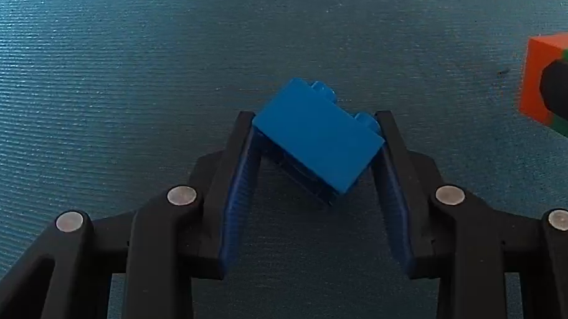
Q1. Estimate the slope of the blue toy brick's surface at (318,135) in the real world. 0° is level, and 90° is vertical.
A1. 11 degrees

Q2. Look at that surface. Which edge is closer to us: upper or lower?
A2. lower

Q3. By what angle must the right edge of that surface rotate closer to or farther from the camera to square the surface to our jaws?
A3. turn it 1 degree farther from the camera

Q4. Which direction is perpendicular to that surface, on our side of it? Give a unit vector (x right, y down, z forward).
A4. [-0.07, -0.21, -0.97]

